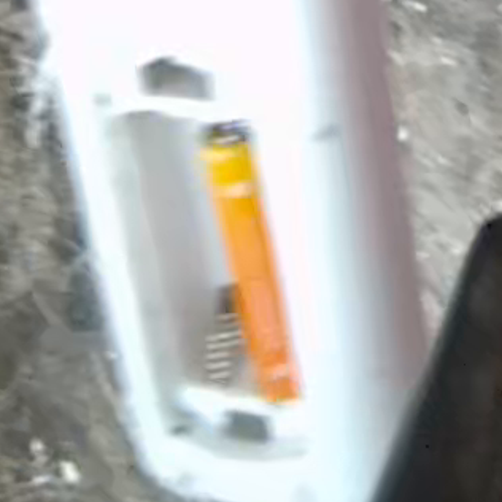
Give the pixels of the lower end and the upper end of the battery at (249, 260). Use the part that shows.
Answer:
(280, 407) and (220, 124)
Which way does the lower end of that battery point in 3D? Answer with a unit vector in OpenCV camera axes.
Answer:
x=0.22, y=0.71, z=0.67
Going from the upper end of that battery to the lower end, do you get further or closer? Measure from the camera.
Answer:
further
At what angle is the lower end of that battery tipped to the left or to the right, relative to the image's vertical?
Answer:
to the right by 12 degrees
